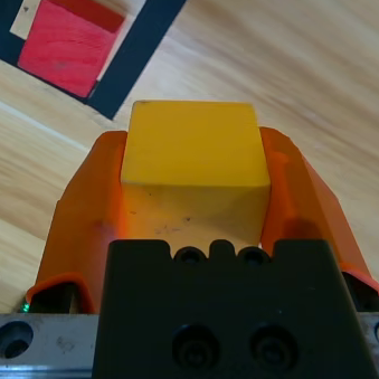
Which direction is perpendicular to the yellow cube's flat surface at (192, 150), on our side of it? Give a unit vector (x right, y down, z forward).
(0.00, -0.64, -0.77)
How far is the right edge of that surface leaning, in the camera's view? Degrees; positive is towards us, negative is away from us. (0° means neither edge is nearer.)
-1
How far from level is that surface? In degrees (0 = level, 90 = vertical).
74 degrees
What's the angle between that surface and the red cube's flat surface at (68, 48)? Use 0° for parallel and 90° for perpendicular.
77 degrees
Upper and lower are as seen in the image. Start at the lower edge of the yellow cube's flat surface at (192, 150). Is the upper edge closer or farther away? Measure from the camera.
farther away
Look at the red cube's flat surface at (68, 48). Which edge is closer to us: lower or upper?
upper
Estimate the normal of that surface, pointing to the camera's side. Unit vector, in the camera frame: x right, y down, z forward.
(0.02, 0.61, -0.79)
